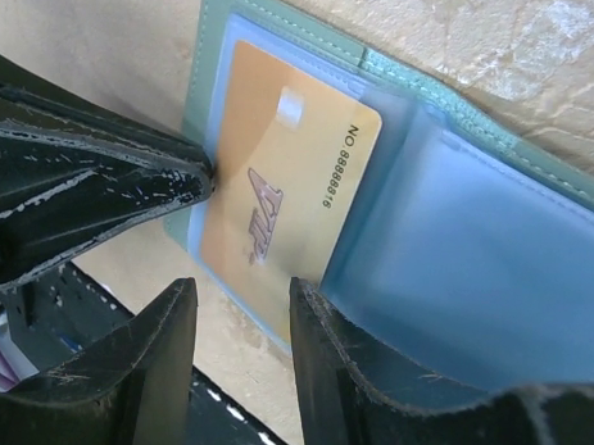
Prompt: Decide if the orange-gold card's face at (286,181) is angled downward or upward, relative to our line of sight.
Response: down

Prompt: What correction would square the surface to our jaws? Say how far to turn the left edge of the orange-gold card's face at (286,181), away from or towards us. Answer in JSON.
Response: {"turn": "towards", "degrees": 46}

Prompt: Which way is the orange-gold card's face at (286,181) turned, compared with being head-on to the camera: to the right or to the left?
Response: left

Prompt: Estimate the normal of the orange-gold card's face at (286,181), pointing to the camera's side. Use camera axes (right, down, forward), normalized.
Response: [-0.66, 0.27, -0.70]

